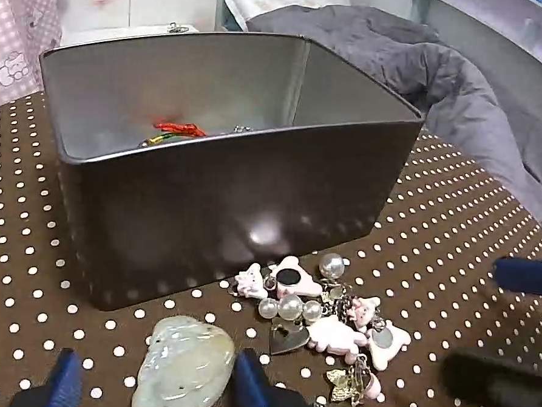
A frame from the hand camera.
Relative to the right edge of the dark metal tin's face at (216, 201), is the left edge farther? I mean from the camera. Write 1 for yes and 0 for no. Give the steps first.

Normal (right, down, forward): (0.50, 0.65, -0.58)
Result: 0

